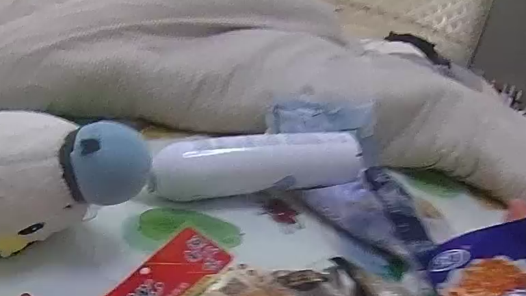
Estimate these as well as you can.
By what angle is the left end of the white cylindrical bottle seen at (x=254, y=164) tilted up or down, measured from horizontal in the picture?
5° down
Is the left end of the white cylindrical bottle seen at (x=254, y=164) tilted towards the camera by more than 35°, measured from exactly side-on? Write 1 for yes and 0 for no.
0
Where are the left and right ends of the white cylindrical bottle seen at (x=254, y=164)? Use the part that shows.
(x=147, y=177) and (x=361, y=157)
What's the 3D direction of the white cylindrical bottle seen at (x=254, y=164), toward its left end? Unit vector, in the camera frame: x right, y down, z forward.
(-0.92, 0.09, -0.38)
